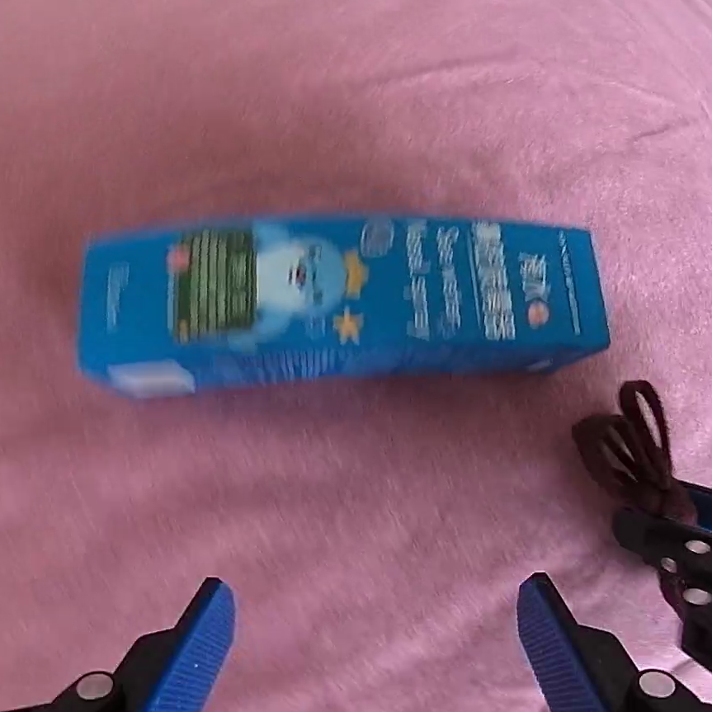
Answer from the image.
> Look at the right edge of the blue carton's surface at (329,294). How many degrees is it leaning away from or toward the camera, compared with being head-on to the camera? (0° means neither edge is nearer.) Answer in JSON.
{"direction": "away", "degrees": 3}
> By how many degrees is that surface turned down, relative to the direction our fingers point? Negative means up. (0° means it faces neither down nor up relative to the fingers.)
-17
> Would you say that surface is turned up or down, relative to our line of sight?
Up
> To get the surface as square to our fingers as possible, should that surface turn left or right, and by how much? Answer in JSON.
{"turn": "left", "degrees": 8}
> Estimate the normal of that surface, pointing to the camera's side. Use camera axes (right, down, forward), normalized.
x=0.10, y=-0.22, z=-0.97
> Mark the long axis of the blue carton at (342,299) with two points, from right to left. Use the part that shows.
(610,304) and (76,324)
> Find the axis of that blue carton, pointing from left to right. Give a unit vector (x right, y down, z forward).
x=0.99, y=-0.04, z=0.11
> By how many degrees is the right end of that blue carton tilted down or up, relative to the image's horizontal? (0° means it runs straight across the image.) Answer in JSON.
{"direction": "up", "degrees": 2}
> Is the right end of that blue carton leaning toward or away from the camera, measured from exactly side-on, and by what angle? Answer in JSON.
{"direction": "away", "degrees": 7}
